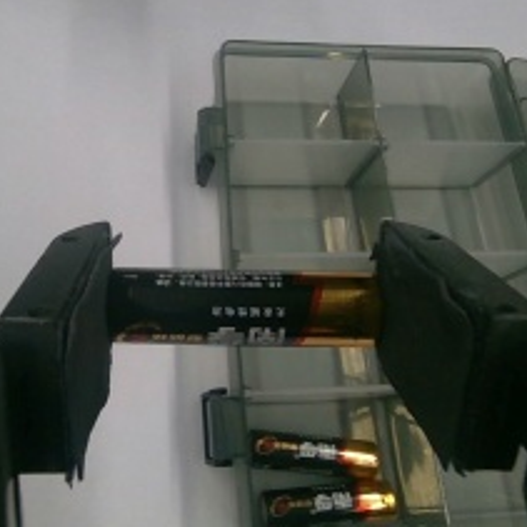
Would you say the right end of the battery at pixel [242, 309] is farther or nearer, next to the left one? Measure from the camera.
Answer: farther
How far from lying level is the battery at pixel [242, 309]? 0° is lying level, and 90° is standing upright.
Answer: 1°
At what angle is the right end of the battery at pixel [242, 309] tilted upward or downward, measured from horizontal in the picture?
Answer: down by 2°
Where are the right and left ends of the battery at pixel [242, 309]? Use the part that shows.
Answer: [381, 313] and [109, 305]
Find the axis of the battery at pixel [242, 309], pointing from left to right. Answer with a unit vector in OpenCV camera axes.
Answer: (0.98, 0.03, 0.18)
